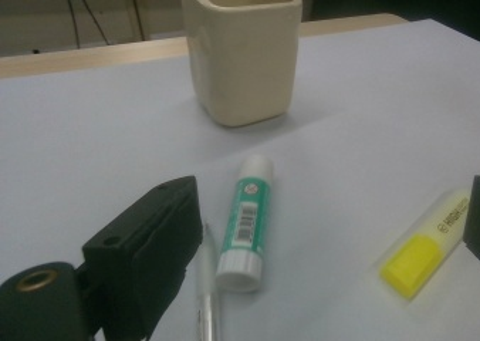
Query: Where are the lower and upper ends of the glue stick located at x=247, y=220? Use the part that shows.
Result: x=234, y=291 and x=259, y=155
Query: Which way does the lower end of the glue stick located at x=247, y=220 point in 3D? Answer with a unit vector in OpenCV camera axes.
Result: (-0.17, 0.71, -0.68)
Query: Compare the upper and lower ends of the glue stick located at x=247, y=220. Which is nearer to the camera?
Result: the lower end
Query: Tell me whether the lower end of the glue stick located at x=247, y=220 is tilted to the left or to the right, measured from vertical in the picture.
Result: to the left
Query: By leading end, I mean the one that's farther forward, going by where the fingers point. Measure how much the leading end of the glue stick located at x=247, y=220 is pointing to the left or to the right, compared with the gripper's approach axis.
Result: 2° to the right
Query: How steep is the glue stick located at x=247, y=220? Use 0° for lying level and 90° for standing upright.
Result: 1°
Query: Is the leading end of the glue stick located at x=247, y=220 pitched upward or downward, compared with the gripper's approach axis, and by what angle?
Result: 28° upward
